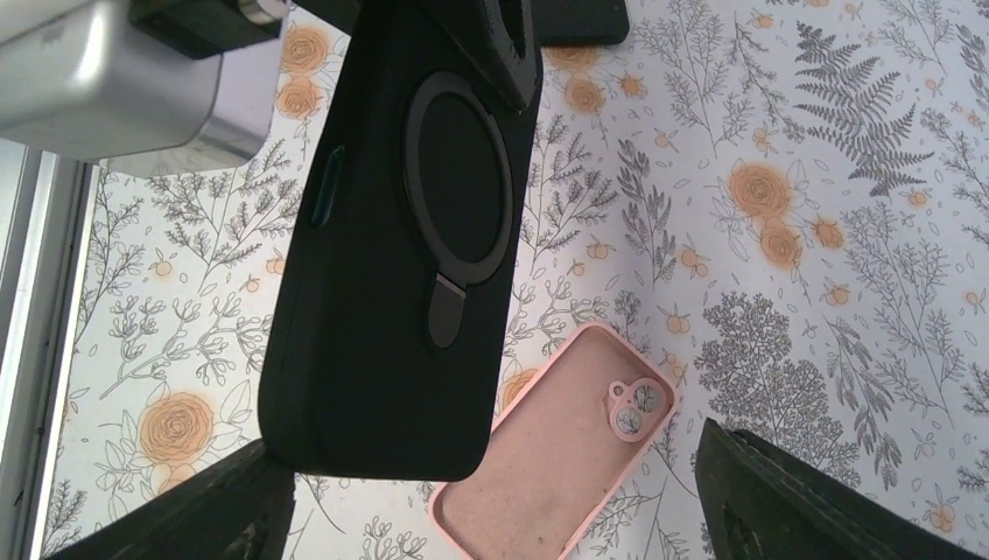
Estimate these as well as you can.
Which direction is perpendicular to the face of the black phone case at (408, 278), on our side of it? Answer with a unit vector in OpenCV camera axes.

[0.87, 0.02, -0.50]

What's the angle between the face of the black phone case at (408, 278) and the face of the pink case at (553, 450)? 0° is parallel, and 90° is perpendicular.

57 degrees

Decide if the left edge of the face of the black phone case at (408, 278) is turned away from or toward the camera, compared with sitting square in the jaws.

toward

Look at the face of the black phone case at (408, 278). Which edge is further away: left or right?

right

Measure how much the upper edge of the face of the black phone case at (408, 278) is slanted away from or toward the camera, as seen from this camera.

1 degree toward

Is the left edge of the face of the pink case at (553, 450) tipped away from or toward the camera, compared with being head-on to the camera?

toward

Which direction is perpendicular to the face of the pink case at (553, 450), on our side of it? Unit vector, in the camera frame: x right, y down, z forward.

[0.08, -0.27, -0.96]

